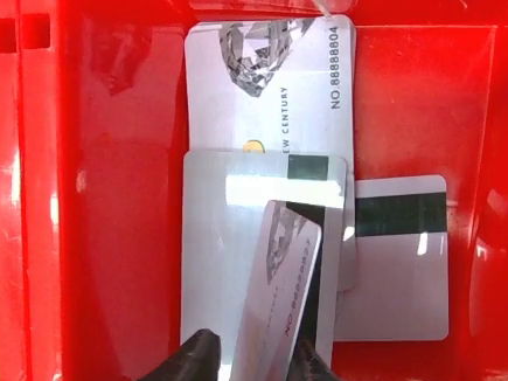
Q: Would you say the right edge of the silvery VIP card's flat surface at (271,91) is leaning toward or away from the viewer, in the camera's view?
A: toward
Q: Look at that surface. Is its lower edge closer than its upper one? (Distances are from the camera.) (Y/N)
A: Y
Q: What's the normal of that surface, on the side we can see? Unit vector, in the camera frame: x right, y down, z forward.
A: x=-0.24, y=-0.07, z=-0.97
